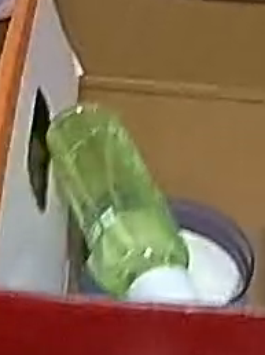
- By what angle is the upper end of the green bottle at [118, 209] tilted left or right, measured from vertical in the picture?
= left by 26°
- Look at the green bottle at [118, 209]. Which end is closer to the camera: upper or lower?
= lower
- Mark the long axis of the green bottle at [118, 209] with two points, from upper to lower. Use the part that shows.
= [69, 109] and [167, 310]
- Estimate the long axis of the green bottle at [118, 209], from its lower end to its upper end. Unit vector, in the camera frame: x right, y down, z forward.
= (-0.34, -0.66, 0.67)
